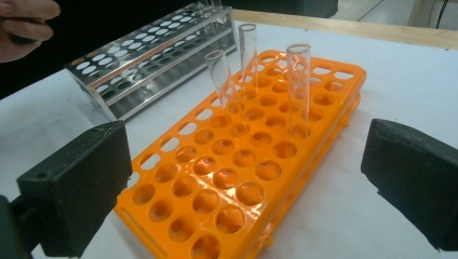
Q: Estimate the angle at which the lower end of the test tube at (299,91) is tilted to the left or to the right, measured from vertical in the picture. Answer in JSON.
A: {"direction": "left", "degrees": 2}
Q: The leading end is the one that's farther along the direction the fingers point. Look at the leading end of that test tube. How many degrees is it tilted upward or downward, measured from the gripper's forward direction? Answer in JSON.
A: {"direction": "down", "degrees": 69}
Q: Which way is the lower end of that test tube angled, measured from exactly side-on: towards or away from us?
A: away
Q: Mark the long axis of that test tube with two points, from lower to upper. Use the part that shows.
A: (297,137) and (300,43)
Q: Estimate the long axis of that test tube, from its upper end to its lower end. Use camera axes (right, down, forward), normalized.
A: (0.15, 0.77, 0.62)
